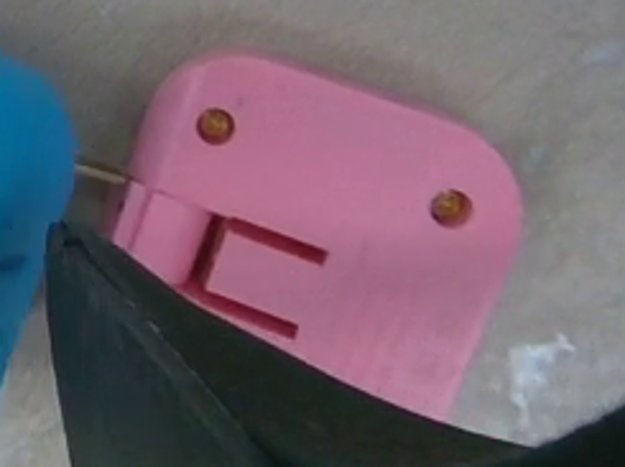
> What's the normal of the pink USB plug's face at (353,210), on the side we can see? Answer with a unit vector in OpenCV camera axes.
x=0.07, y=0.23, z=-0.97
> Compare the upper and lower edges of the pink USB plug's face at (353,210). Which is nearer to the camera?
the upper edge
